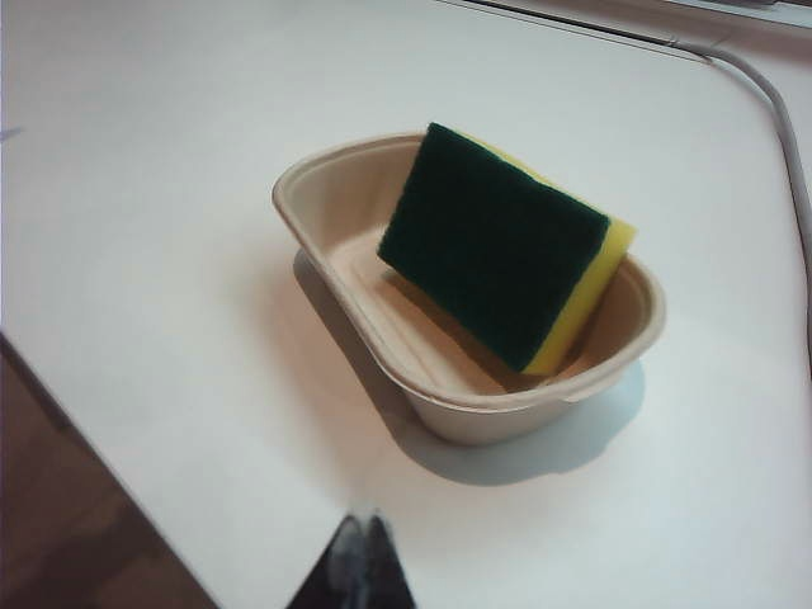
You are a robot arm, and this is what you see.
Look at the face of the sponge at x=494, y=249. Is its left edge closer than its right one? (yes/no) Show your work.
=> Normal (right, down, forward): [-0.68, -0.04, -0.73]
Result: No
